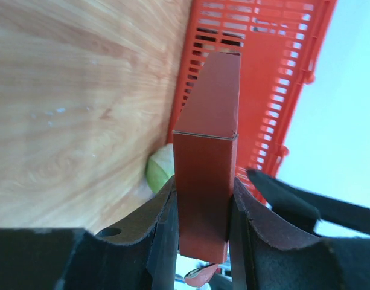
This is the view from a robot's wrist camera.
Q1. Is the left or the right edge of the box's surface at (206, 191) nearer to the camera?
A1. Right.

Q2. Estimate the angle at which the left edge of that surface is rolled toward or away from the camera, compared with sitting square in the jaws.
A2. Away by 7°.

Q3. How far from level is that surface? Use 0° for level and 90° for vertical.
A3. 86°.

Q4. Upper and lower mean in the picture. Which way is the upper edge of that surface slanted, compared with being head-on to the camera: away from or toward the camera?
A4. Toward.

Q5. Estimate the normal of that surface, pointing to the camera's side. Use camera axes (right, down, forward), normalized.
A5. x=-0.18, y=0.48, z=-0.86

